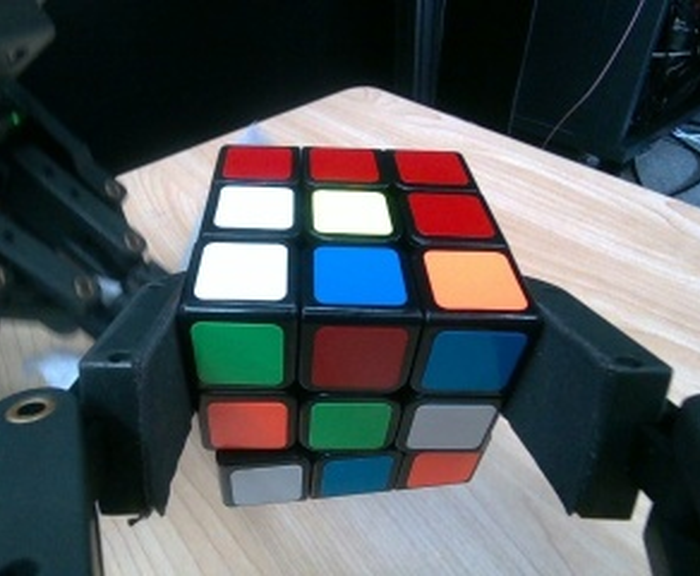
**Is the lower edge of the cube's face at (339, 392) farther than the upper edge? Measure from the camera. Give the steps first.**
Normal (right, down, forward): x=0.09, y=0.64, z=-0.77
Result: yes

